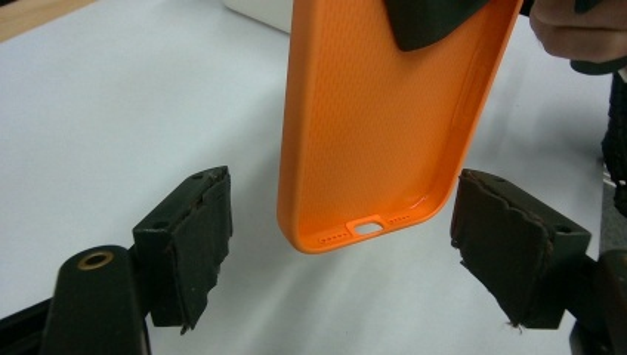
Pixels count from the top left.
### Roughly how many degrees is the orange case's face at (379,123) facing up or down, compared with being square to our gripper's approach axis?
15 deg down.

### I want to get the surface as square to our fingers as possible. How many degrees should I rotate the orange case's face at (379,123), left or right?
Turn it 28 deg left.

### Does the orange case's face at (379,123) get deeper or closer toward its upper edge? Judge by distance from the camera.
Closer.

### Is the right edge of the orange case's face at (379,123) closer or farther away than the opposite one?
Farther away.

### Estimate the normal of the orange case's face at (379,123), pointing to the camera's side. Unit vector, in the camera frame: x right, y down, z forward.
(0.46, 0.47, -0.75)

